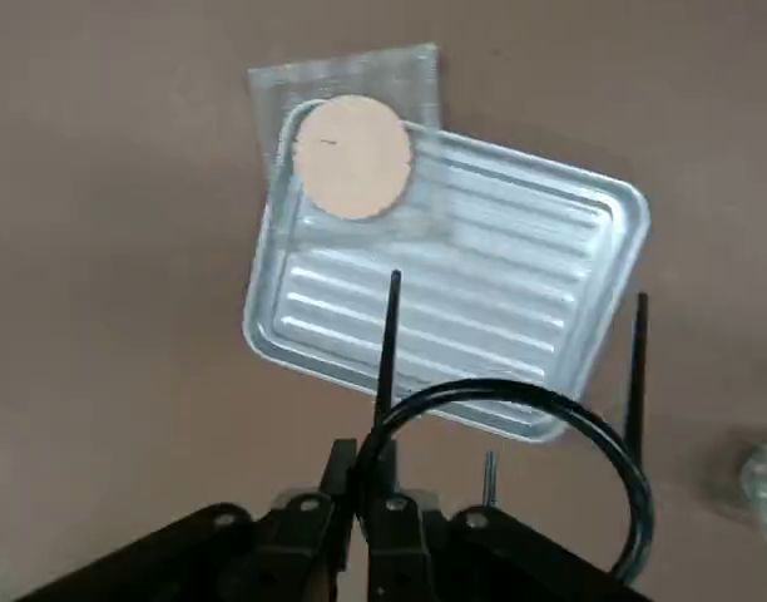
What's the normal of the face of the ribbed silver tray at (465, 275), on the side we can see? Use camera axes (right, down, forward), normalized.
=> (-0.15, 0.20, -0.97)
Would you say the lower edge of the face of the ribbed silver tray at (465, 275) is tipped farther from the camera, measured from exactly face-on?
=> yep
